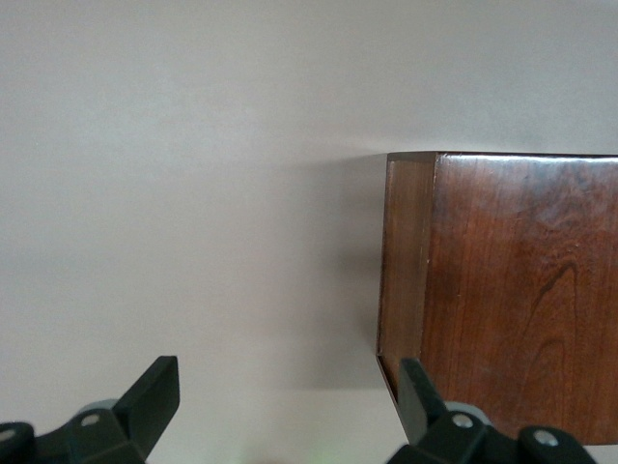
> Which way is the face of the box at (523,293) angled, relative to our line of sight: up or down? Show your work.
Normal (right, down, forward): (0.03, 0.19, -0.98)
Result: down
